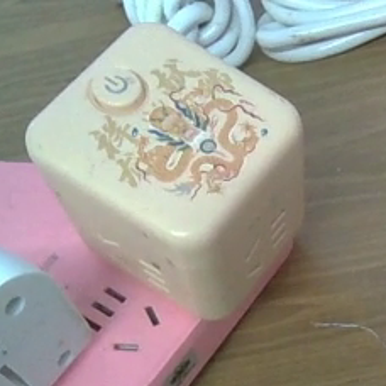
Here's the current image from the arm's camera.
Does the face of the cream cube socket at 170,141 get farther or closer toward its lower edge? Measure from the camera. closer
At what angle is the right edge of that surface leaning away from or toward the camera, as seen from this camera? toward the camera by 10°
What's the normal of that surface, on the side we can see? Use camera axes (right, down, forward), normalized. (-0.13, -0.51, -0.85)
